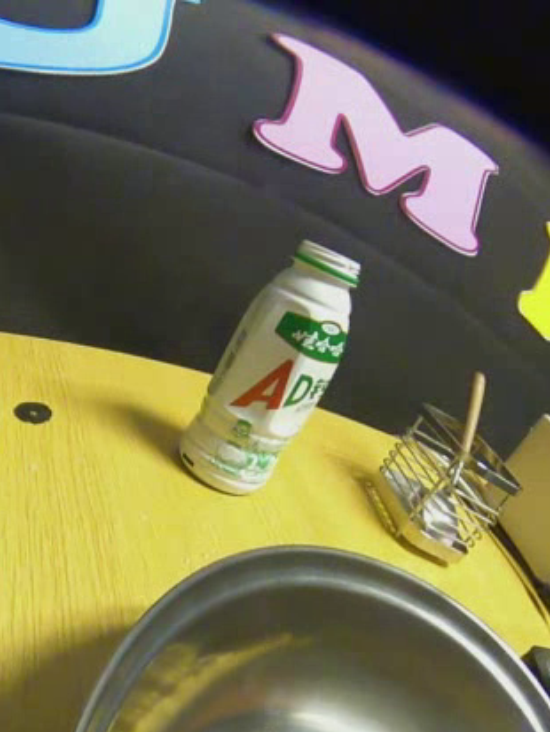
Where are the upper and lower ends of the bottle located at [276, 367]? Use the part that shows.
[332, 251] and [209, 485]
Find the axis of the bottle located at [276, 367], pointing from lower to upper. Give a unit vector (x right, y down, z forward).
x=0.45, y=-0.88, z=-0.16
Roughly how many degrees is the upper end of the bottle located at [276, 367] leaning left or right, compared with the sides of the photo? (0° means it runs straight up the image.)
28° right
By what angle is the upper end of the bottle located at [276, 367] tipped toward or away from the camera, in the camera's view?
10° toward
